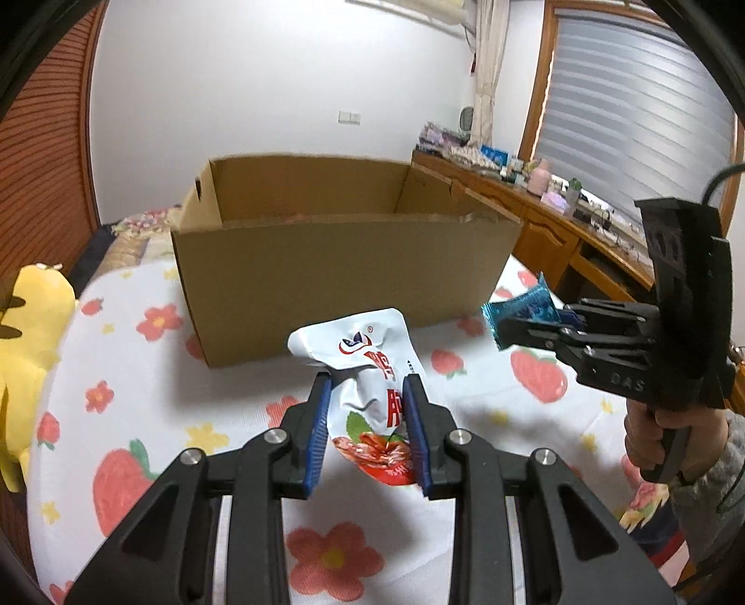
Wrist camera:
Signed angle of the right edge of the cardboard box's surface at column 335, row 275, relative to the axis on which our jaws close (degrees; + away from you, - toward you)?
23
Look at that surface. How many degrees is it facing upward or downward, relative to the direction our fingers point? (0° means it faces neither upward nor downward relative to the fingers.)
30 deg down.
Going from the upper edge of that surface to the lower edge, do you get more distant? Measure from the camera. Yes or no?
Yes.
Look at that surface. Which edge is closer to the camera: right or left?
Left.
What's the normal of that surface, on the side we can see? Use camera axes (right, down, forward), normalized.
[0.41, 0.65, -0.65]
